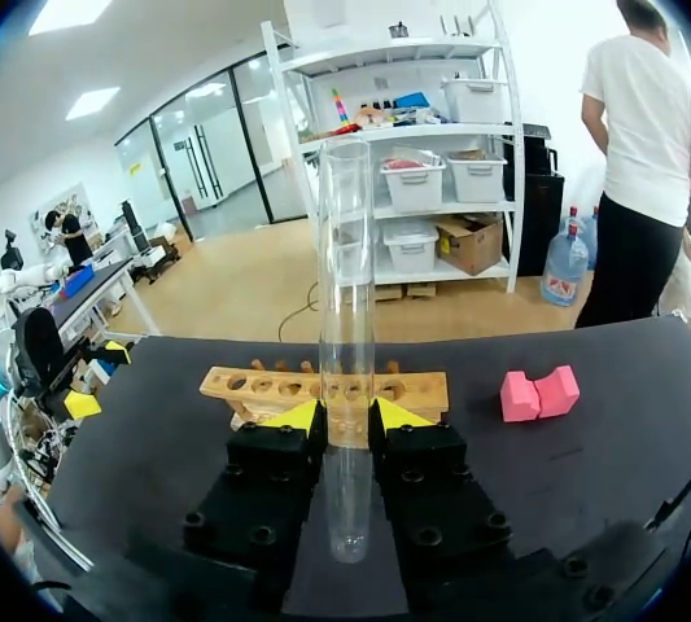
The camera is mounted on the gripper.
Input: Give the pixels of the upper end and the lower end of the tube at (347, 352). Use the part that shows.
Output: (348, 136) and (351, 563)
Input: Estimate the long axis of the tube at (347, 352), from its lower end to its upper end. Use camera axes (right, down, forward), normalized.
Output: [0.00, -1.00, 0.00]
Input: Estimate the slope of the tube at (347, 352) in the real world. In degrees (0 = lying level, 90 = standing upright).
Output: 50°
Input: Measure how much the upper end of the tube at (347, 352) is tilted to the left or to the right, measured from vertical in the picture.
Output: 0°
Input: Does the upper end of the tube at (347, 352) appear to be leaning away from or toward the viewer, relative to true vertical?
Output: Away from the viewer
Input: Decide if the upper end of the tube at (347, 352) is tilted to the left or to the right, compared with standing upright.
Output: To the right
